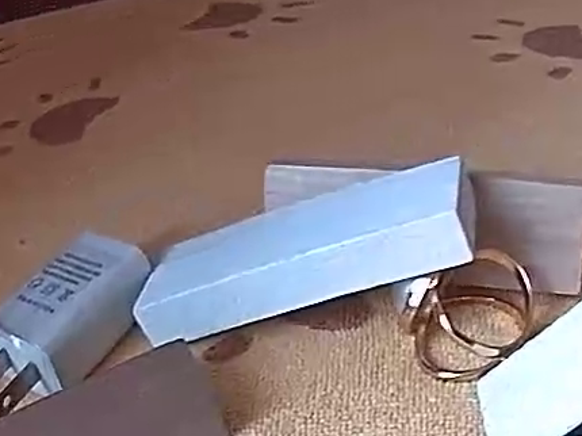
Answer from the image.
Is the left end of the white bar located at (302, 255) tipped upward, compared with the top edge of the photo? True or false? False.
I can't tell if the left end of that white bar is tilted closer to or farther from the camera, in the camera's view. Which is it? Farther from the camera.
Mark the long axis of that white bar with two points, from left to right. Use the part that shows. (134, 311) and (474, 206)
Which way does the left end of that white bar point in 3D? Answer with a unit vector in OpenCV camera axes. (-0.89, 0.27, 0.36)
